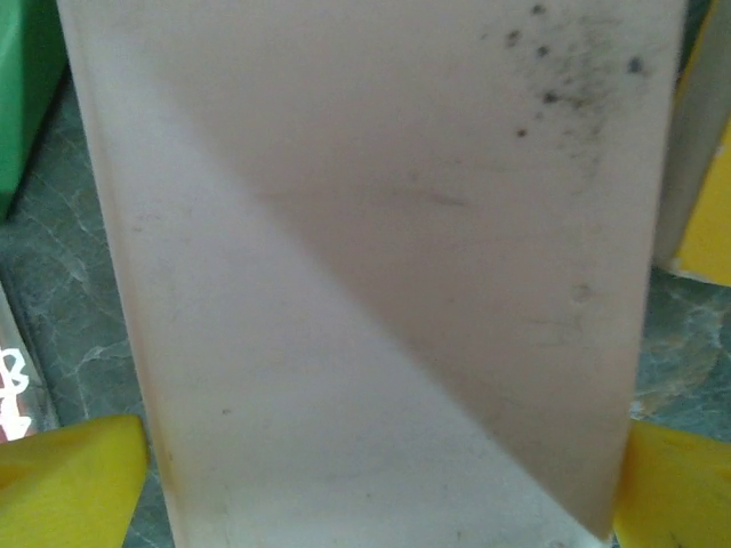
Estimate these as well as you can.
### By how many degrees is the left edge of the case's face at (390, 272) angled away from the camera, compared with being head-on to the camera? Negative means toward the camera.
1

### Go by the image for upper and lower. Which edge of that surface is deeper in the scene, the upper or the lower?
the lower edge

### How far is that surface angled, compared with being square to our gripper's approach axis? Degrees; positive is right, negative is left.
-3

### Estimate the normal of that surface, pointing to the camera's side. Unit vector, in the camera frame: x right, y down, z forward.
x=-0.06, y=0.27, z=-0.96

